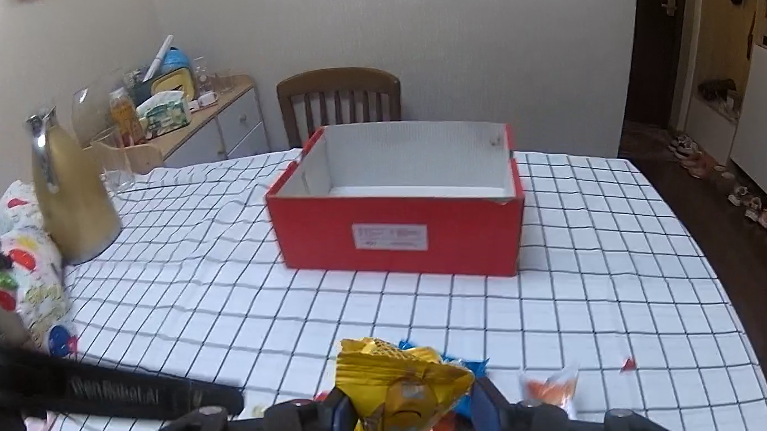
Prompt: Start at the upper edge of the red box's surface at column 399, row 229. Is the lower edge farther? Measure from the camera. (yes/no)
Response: Yes

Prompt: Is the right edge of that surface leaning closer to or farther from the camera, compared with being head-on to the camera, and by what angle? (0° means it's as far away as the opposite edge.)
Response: Closer by 11°

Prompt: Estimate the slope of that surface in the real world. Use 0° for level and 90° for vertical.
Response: 86°

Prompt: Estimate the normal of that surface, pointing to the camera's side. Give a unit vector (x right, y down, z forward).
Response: x=-0.17, y=0.60, z=-0.78

